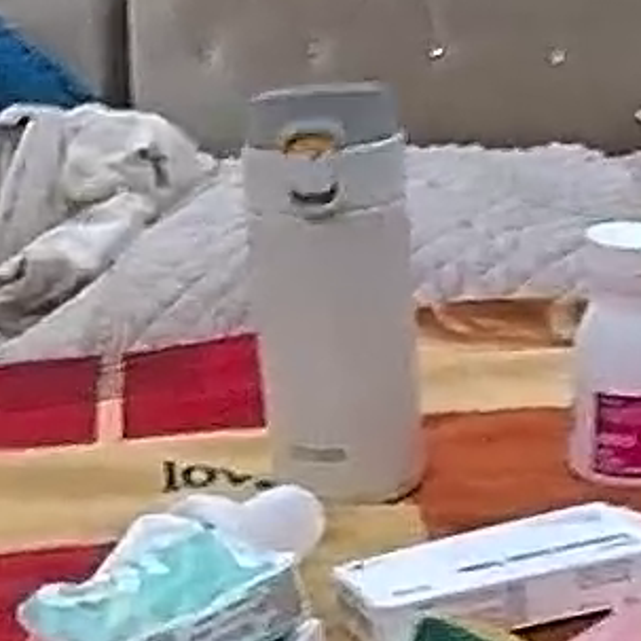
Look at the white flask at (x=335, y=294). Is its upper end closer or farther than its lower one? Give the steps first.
Ends: upper (x=325, y=83); lower (x=349, y=507)
Axis, lower to upper (right, down, forward): [-0.07, -0.94, -0.34]
Result: closer

